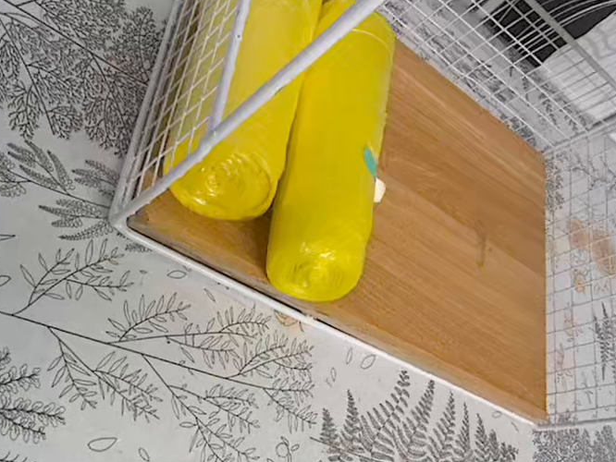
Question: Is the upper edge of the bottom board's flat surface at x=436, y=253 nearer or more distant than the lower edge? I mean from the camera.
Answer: more distant

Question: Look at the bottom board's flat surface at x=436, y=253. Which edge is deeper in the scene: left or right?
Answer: the right edge

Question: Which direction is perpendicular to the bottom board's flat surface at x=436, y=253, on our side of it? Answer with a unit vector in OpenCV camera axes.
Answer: [0.62, -0.30, -0.73]

